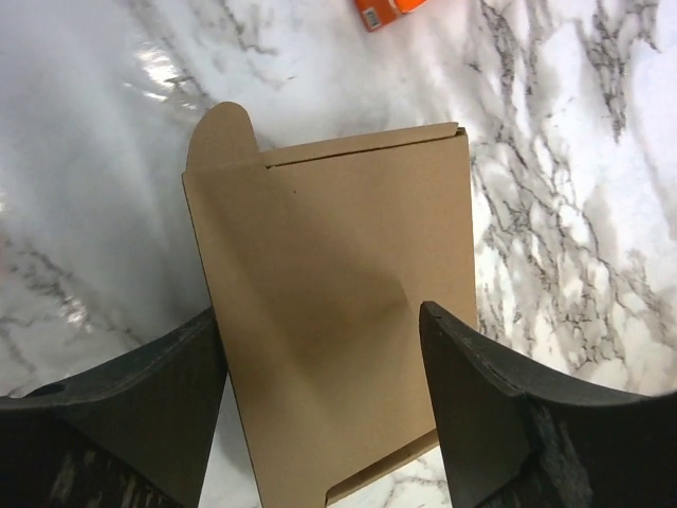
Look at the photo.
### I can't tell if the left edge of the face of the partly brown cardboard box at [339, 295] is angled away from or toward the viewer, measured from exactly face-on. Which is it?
Toward.

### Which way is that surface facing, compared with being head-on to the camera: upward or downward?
Down.

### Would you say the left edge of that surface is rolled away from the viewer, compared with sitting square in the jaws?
No.

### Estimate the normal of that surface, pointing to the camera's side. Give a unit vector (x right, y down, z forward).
(0.46, 0.19, -0.87)

